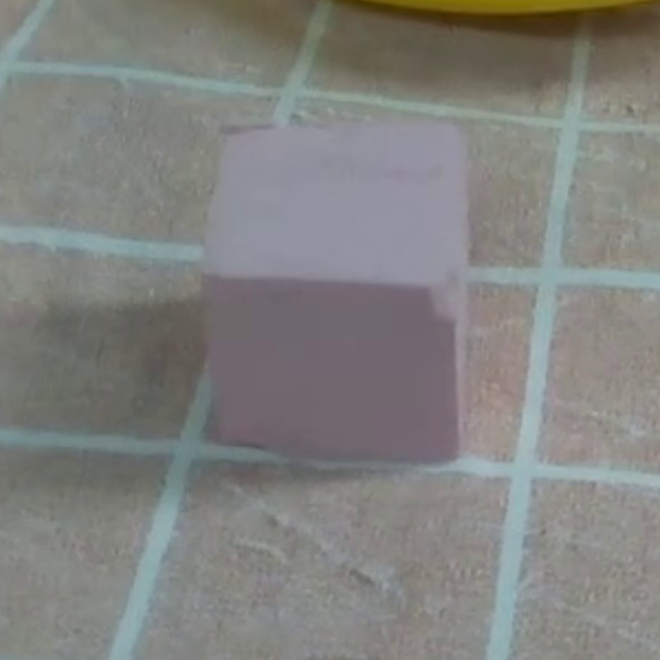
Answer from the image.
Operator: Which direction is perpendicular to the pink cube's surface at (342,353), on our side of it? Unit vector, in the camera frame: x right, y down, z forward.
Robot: (-0.15, 0.70, -0.70)
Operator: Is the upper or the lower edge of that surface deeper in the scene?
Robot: lower
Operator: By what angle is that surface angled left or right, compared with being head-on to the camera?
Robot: 12 degrees left
